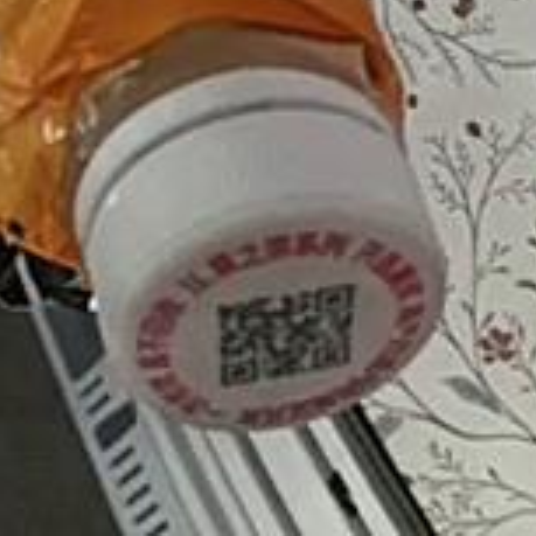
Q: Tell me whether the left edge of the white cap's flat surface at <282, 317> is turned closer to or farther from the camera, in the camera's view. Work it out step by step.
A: Normal (right, down, forward): [0.20, 0.70, -0.69]
Result: Closer
